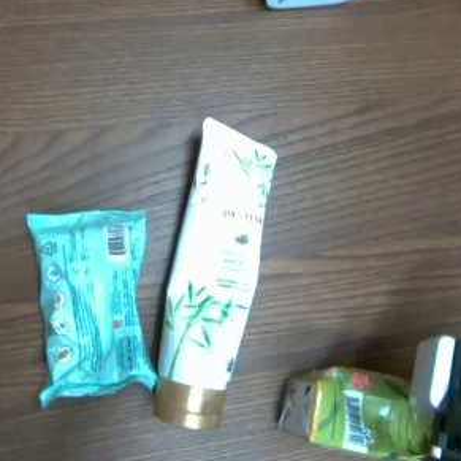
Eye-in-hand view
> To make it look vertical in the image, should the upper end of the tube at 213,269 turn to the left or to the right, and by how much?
Turn it left by 11°.
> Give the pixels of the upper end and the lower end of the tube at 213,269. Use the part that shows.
240,124 and 183,426
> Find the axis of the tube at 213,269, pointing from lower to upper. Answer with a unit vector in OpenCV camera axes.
(0.18, -0.97, 0.16)
